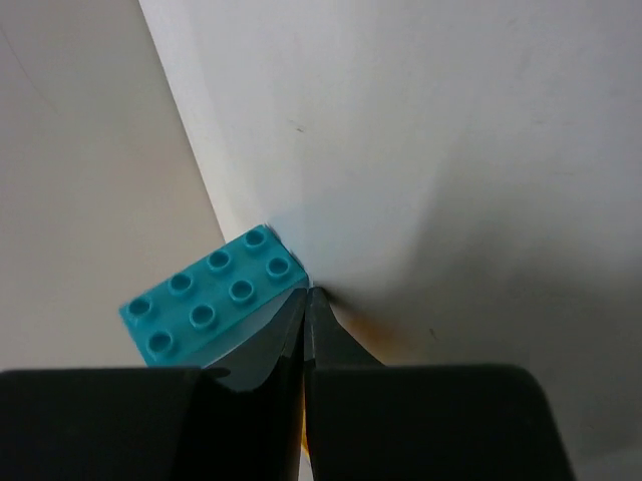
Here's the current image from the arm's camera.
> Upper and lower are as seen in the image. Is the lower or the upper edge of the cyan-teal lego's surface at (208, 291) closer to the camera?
The lower edge.
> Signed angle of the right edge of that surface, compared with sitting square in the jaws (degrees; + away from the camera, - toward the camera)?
4
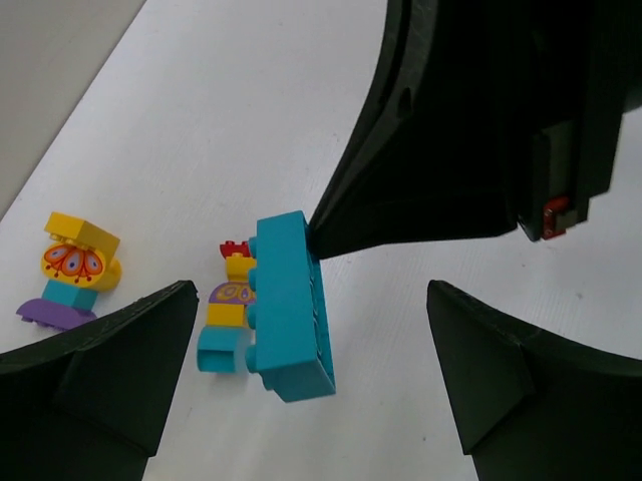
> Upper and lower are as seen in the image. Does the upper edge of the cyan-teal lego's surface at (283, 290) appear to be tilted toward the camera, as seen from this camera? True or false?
False.
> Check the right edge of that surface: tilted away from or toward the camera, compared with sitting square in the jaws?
Toward the camera.
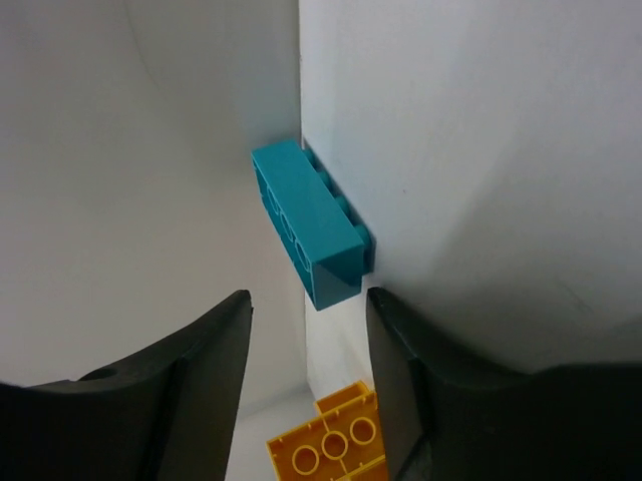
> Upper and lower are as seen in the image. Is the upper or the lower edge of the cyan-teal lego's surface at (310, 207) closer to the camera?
The lower edge.
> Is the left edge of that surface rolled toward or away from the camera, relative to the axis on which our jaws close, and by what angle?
Away from the camera by 1°.
